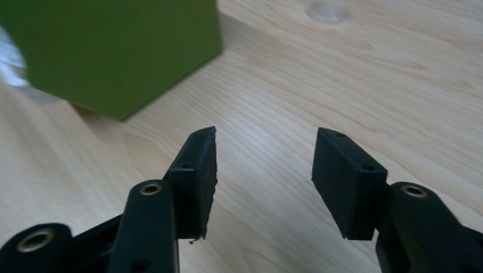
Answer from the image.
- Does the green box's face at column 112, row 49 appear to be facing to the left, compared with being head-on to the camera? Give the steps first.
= Normal (right, down, forward): [0.74, 0.54, -0.40]
Result: nope
